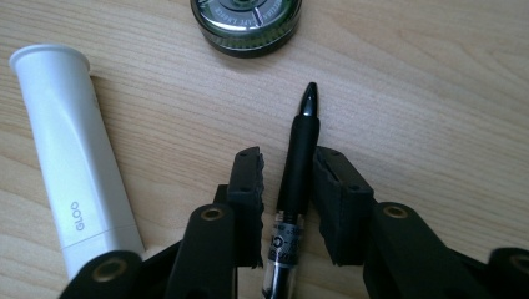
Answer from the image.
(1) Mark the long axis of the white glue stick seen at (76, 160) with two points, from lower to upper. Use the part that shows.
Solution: (106, 267) and (42, 44)
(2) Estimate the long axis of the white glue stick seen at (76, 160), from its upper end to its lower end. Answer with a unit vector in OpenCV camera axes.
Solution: [0.37, 0.92, -0.15]
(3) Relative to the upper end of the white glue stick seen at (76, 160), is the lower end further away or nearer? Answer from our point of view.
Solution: Nearer.
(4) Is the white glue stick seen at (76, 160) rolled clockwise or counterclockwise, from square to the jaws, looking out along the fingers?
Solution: Counterclockwise.
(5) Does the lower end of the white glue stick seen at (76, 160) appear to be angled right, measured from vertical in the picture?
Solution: Yes.
